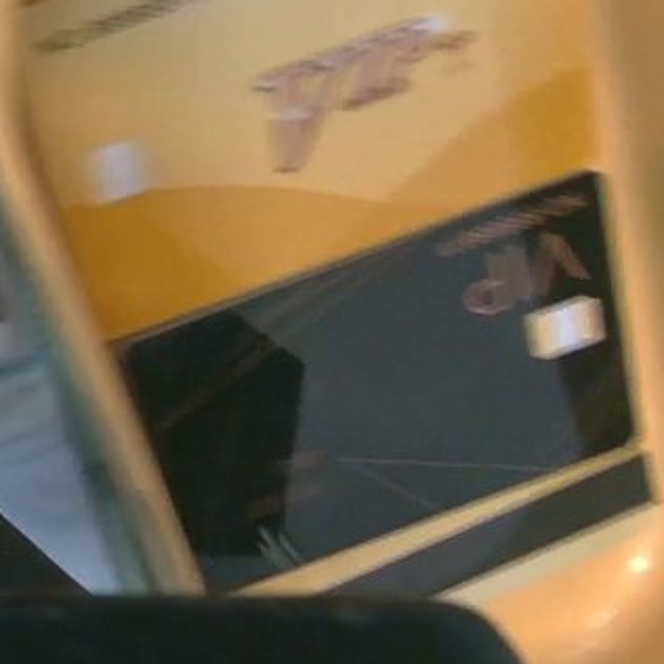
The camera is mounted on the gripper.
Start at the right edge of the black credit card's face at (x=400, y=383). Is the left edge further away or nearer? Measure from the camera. nearer
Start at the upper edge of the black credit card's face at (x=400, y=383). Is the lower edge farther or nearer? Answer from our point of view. farther
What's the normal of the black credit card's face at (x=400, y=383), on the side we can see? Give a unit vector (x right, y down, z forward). [0.45, 0.30, -0.84]
